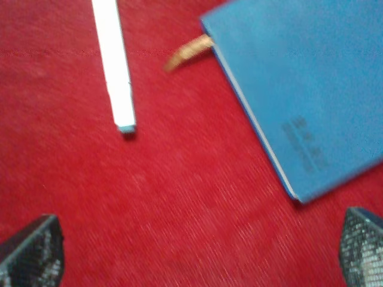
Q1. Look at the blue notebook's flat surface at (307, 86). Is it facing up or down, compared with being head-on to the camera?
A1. up

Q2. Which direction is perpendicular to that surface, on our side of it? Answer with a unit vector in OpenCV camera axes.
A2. (0.00, -0.07, -1.00)

